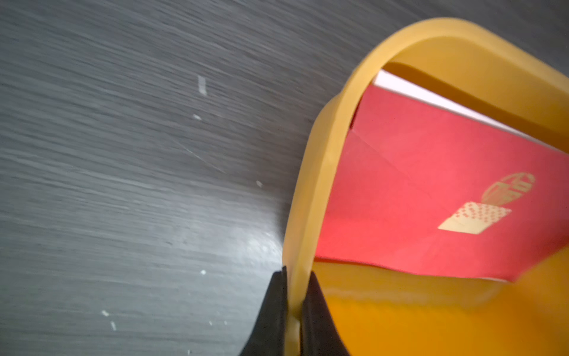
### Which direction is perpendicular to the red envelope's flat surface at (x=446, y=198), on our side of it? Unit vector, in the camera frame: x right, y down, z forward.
x=0.08, y=0.55, z=-0.83

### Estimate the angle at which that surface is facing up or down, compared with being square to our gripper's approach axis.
Down by 5°.

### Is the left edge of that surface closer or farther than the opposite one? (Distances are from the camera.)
Closer.

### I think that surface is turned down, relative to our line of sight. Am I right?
Yep.

